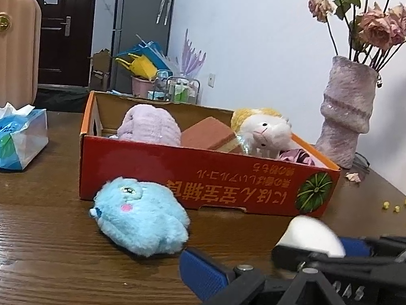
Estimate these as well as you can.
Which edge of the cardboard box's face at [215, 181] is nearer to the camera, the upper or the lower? Upper.
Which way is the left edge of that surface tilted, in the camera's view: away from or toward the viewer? Toward.
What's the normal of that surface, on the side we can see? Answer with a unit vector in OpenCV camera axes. x=0.28, y=0.41, z=-0.87
